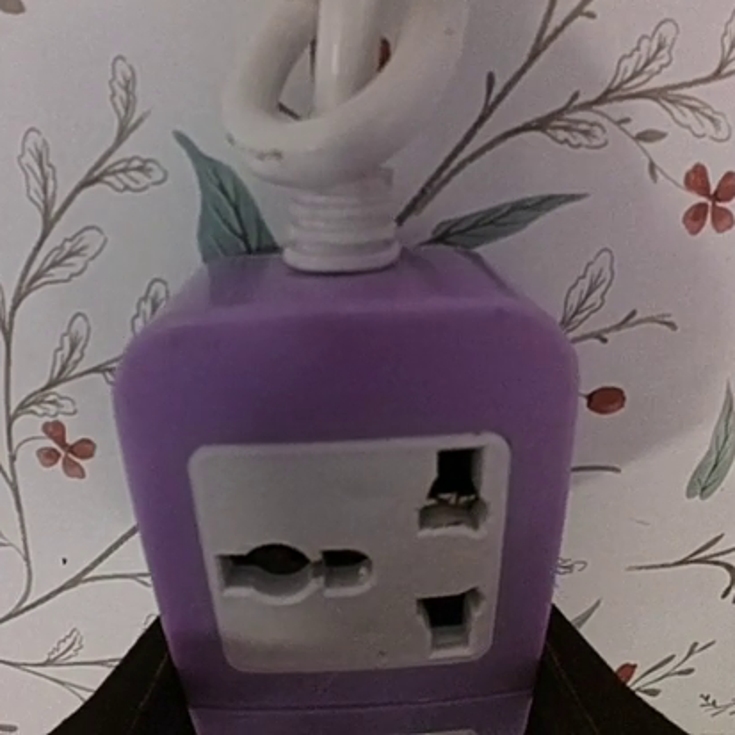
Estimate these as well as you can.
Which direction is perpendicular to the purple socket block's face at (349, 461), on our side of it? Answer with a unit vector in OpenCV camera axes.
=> [0.03, 0.31, -0.95]
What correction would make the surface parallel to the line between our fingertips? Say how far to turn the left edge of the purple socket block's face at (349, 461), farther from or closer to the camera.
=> Turn it 1 deg farther from the camera.
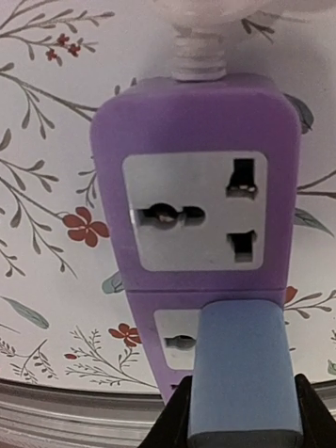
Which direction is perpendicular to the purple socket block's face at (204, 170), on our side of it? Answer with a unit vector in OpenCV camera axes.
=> [-0.13, 0.52, -0.84]
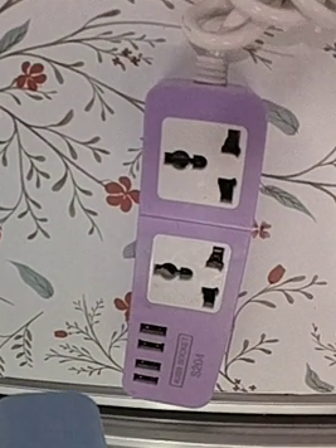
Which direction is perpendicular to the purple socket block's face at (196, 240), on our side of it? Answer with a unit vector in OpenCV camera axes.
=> [-0.09, 0.33, -0.94]
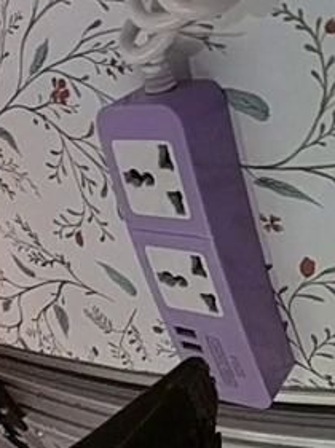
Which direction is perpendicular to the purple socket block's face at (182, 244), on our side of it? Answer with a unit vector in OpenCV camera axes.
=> [-0.59, 0.49, -0.64]
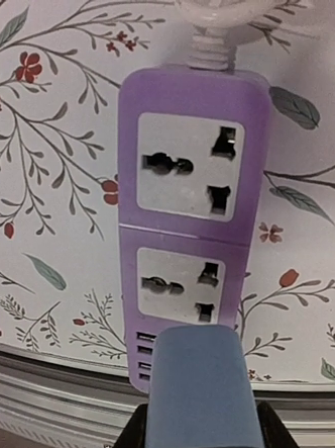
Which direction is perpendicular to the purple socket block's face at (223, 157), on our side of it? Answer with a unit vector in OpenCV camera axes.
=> [-0.25, 0.44, -0.86]
